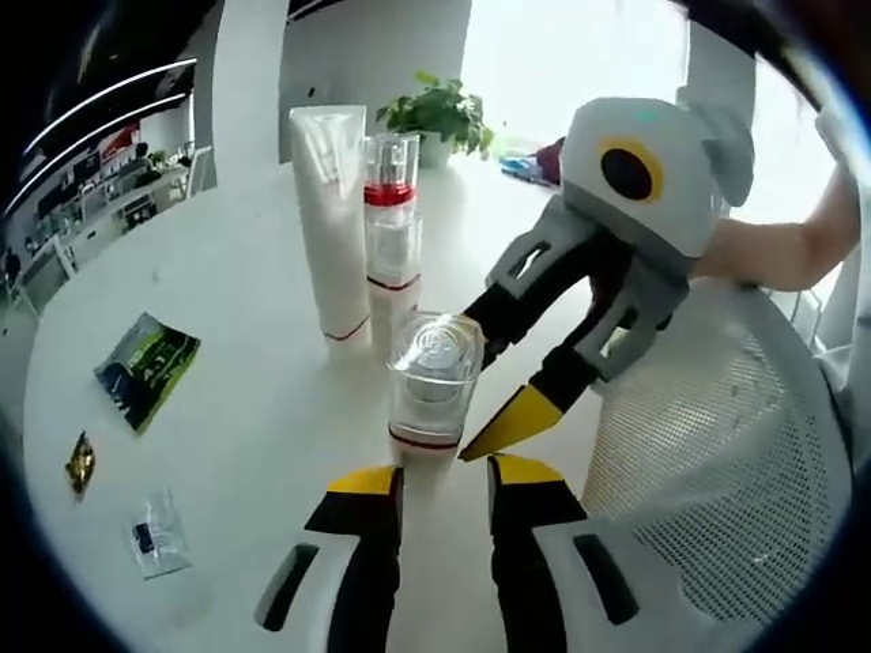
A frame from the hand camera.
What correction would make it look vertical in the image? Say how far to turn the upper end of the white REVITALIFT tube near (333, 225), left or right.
Turn it 5 degrees right
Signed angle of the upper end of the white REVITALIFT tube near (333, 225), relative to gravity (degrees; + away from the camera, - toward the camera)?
5
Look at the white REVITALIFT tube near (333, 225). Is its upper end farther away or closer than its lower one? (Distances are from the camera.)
Closer
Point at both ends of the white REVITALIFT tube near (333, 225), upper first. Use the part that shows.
(328, 103) and (351, 347)
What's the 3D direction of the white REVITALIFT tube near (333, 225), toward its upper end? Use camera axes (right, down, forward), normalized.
[0.04, -0.79, -0.61]
